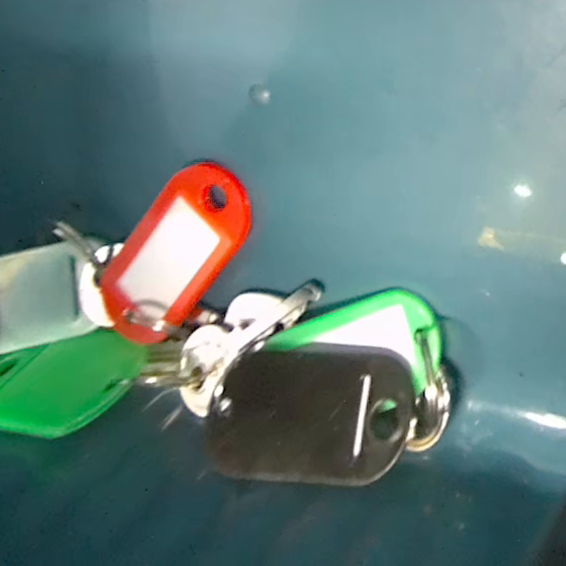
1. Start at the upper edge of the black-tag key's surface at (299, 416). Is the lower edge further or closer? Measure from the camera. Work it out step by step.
Normal (right, down, forward): x=-0.59, y=0.16, z=-0.79
Result: further
